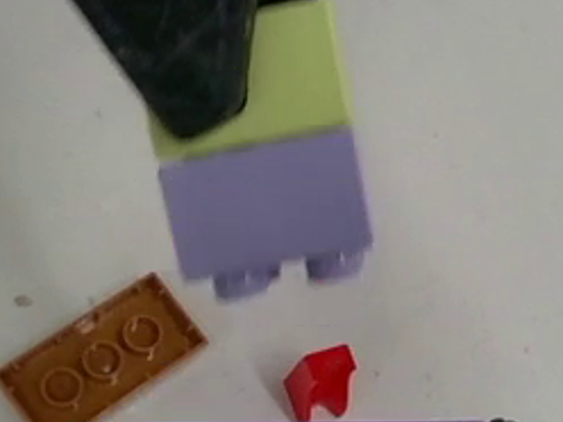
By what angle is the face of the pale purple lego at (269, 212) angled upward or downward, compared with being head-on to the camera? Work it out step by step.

Normal (right, down, forward): [-0.05, 0.11, -0.99]
Result: 6 deg downward.

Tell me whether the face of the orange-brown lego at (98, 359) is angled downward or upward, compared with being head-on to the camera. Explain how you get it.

Normal (right, down, forward): [0.21, -0.47, -0.86]
Result: Upward.

